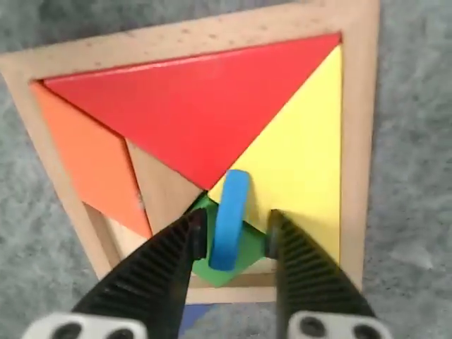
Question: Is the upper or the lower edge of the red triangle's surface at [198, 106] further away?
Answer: Lower.

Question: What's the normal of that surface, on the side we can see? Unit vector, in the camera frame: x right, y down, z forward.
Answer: (-0.04, 0.48, -0.88)

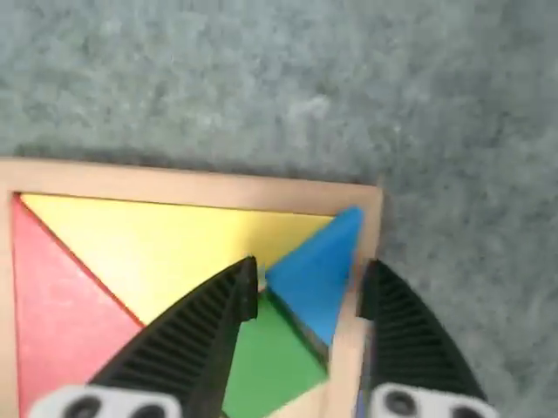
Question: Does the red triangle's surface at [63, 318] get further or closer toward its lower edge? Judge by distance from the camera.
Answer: Further.

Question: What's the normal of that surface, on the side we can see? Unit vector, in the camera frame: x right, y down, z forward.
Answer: (-0.02, 0.17, -0.99)

